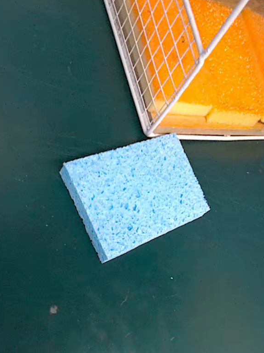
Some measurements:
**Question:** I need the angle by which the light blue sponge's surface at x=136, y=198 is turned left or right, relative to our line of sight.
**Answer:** Right by 30 deg

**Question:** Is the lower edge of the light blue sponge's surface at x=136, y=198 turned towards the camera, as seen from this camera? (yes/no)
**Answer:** Yes

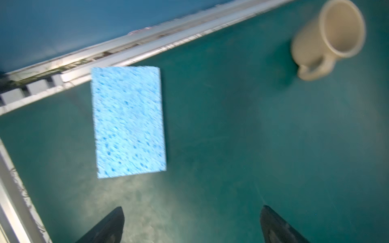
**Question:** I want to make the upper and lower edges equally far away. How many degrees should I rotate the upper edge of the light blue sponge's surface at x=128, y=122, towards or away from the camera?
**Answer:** Turn it towards the camera by 4 deg

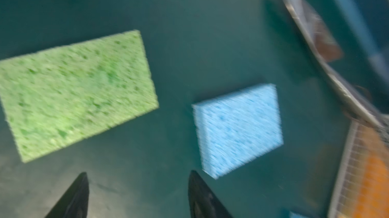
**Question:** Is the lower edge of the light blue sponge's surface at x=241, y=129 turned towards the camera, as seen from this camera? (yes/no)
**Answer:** No

